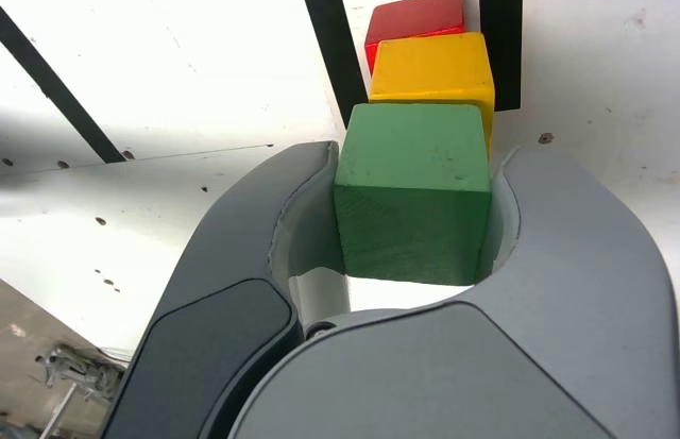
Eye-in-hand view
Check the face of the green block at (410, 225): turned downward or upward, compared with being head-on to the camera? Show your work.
Normal (right, down, forward): x=-0.18, y=0.65, z=-0.74
Result: downward

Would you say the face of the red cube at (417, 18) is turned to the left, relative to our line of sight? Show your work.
Normal (right, down, forward): x=-0.25, y=-0.64, z=-0.72
Result: yes

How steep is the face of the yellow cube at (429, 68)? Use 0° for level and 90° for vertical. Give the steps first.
Normal (right, down, forward): x=-0.18, y=-0.62, z=-0.76
Up: x=-0.16, y=0.75, z=-0.64
Result: 88°

